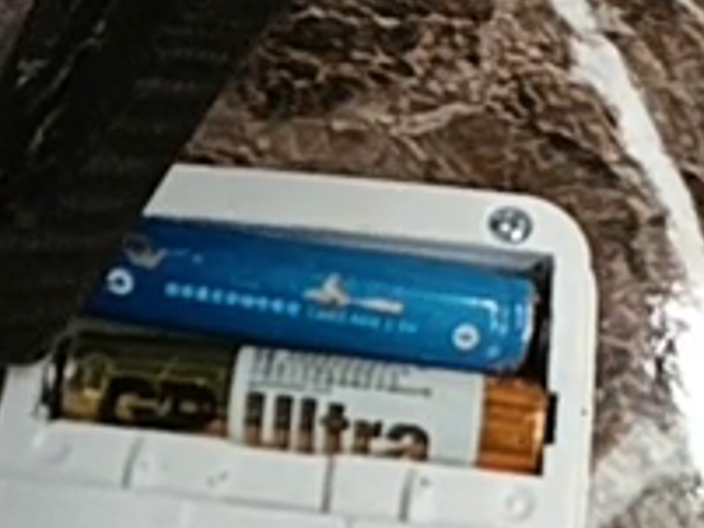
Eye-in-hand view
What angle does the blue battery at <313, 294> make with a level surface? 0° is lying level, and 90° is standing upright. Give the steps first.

Ends: right <534, 330>; left <90, 264>
Axis, left to right (right, down, forward): (0.99, 0.14, -0.06)
Up: (0.01, -0.45, -0.89)
Result: 0 degrees

